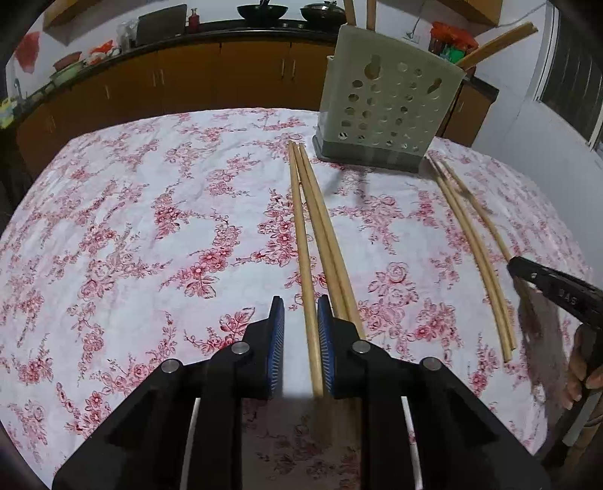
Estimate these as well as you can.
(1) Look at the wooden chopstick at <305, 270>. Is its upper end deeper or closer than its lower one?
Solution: deeper
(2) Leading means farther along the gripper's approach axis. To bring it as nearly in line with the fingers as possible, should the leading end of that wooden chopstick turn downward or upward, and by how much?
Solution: turn it 39 deg down
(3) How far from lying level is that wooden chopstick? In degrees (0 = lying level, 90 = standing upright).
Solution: 1 deg
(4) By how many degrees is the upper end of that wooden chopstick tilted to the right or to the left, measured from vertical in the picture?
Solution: 7 deg left
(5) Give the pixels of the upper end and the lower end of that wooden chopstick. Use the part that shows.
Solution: <290, 141> and <319, 397>
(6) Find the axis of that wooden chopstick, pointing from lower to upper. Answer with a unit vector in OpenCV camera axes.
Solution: (-0.09, -0.81, 0.59)
